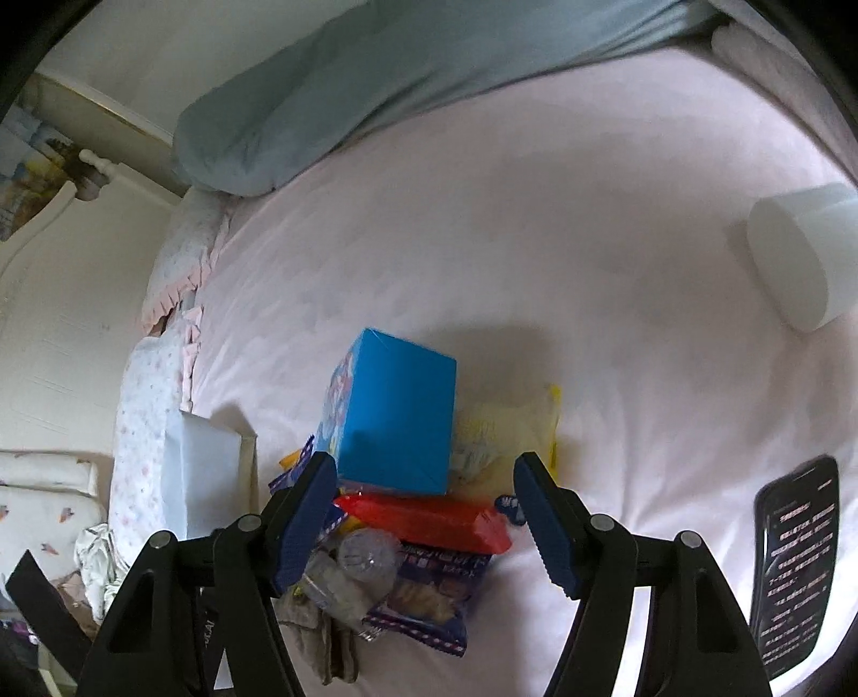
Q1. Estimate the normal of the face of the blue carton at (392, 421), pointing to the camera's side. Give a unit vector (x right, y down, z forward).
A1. x=0.36, y=-0.37, z=-0.86

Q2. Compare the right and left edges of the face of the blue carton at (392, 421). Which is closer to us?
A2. The left edge

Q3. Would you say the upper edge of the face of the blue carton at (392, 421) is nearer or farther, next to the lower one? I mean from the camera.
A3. Farther

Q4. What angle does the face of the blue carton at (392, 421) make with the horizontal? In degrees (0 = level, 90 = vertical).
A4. 49°

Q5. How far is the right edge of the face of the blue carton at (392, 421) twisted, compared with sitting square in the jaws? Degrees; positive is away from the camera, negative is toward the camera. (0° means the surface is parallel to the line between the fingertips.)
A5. 20

